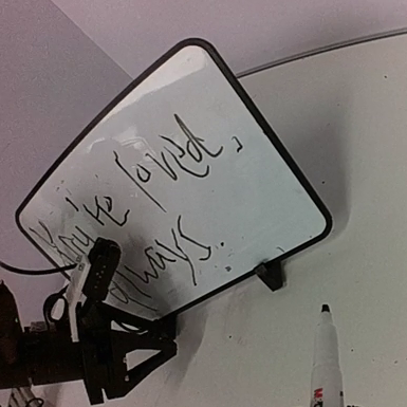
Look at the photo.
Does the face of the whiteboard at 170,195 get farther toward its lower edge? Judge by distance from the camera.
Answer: Yes
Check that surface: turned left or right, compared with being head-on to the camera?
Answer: Left
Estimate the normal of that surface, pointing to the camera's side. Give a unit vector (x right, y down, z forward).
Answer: x=-0.24, y=0.49, z=-0.84
